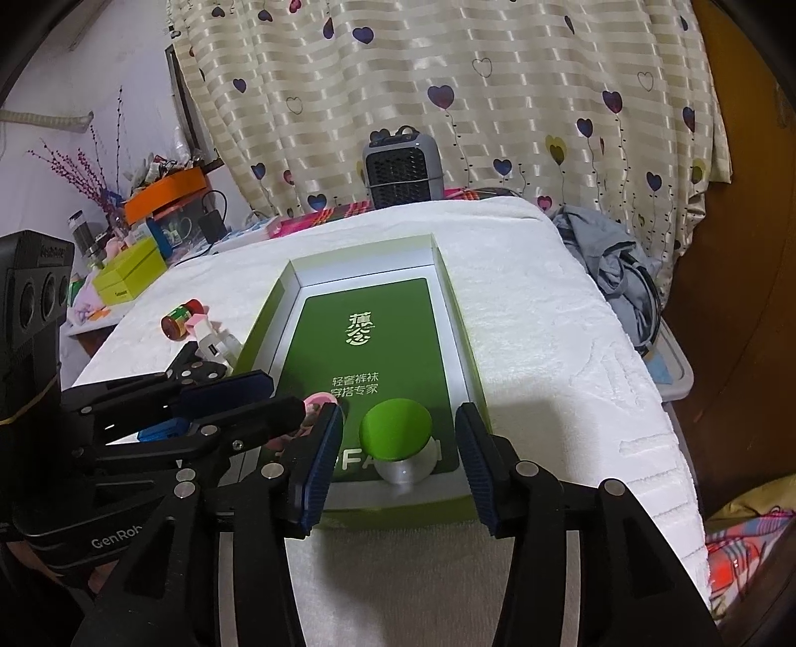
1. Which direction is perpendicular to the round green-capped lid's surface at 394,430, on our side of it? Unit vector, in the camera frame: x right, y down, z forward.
[-0.19, -0.76, -0.62]
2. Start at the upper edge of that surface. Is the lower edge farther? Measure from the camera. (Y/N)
N
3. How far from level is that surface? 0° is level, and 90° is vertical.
1°.
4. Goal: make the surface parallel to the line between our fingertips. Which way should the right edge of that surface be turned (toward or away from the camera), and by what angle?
Turn it 11° away from the camera.
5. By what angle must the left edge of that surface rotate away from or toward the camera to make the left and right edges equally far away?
Turn it 13° toward the camera.
